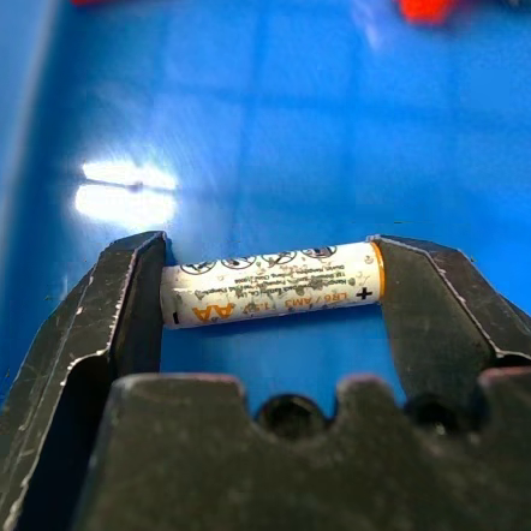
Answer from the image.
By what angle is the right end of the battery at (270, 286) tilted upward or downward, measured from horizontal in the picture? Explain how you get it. Ends: right (383, 272); left (160, 300)
Result: 7° upward
